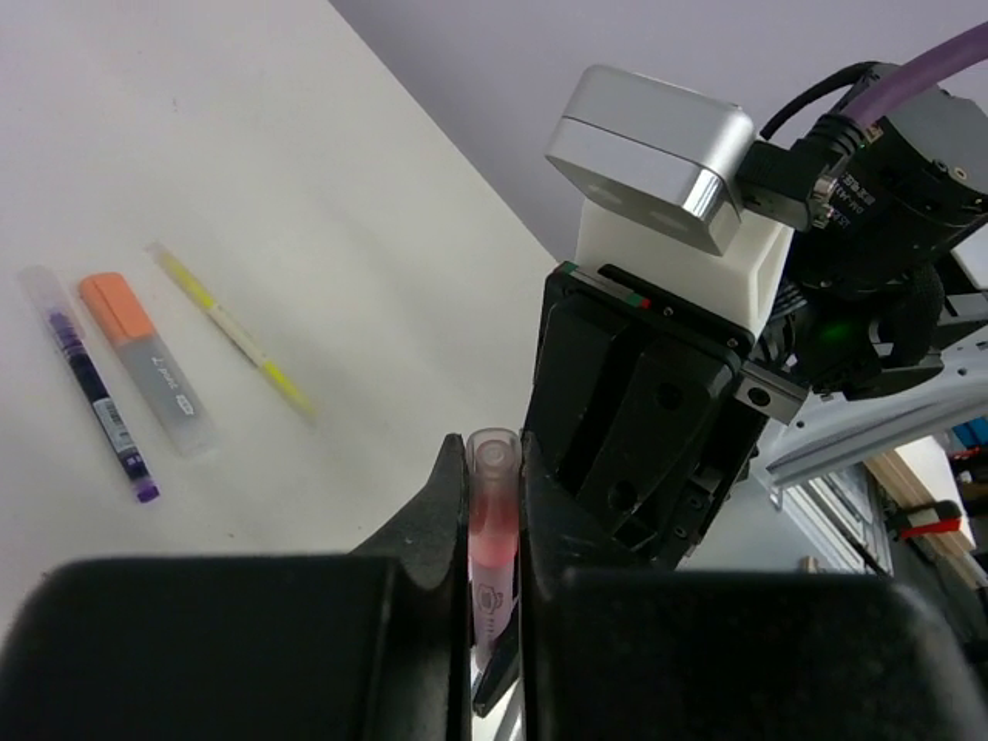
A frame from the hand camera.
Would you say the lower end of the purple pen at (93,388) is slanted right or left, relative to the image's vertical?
Right
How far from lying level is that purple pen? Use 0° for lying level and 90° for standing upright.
2 deg
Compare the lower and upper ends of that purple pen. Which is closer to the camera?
The lower end
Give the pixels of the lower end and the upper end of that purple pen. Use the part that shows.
(151,500) and (31,267)
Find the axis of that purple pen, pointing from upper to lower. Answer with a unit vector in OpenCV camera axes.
(0.53, 0.84, -0.15)
